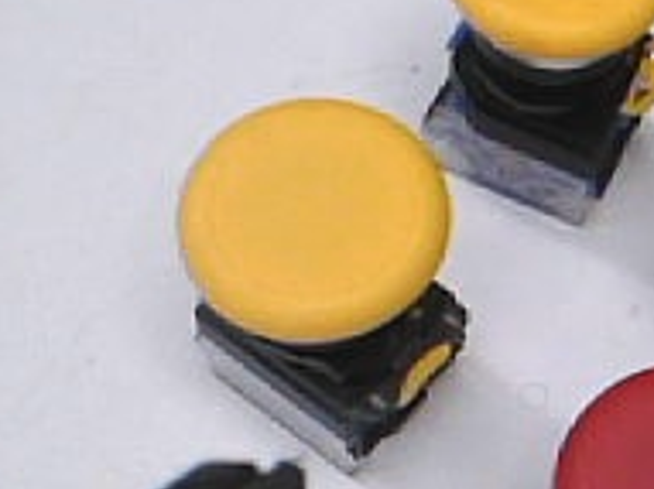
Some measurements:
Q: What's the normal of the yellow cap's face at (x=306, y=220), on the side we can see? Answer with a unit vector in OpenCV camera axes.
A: x=-0.07, y=-0.36, z=-0.93
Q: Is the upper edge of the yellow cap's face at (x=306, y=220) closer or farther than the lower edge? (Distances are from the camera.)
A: Farther
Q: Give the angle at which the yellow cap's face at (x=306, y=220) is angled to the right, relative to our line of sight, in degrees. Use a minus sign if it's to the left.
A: -5
